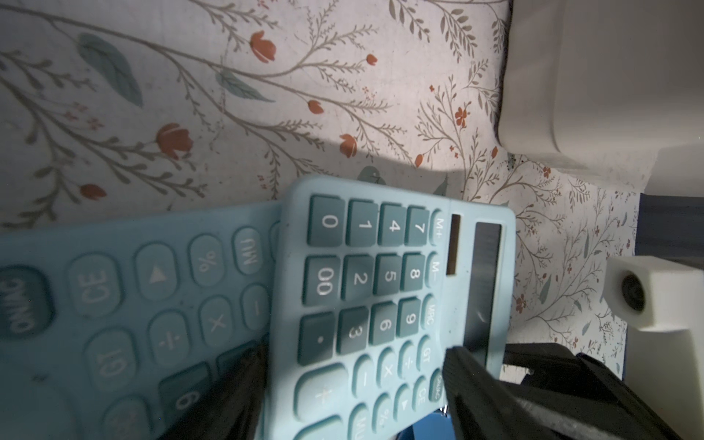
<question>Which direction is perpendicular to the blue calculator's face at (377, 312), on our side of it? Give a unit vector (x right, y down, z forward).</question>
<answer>x=0.49, y=0.06, z=-0.87</answer>
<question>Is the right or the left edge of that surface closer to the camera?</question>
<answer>the left edge</answer>
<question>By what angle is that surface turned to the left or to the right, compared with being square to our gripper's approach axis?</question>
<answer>32° to the right</answer>
